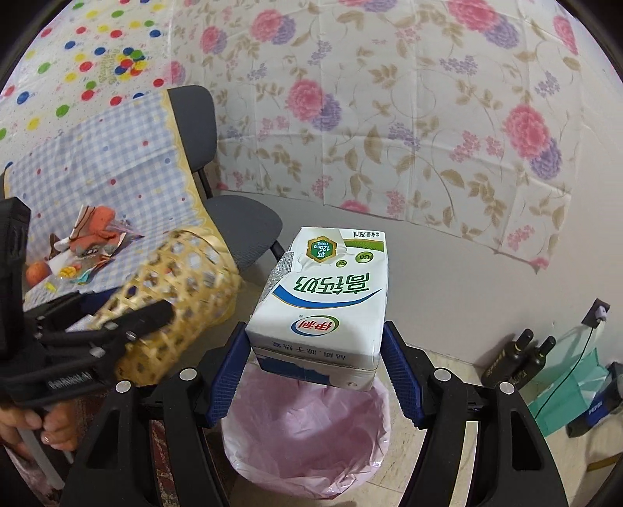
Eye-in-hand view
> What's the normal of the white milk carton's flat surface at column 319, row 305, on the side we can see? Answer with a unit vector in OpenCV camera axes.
x=-0.12, y=-0.87, z=-0.48
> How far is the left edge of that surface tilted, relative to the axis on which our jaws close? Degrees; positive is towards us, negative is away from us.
-7
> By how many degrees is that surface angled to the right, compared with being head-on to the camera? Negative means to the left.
-9
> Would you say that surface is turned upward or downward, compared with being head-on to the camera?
up
